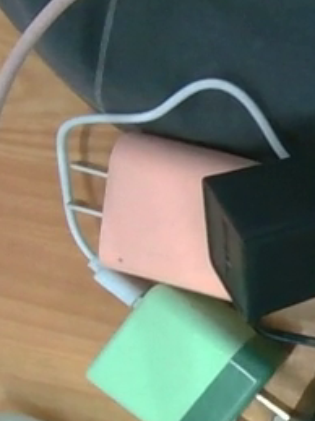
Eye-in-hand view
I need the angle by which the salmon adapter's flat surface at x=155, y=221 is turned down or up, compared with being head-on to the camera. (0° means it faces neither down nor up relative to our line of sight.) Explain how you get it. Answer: Normal (right, down, forward): (-0.41, 0.17, -0.89)
Result: down by 12 degrees
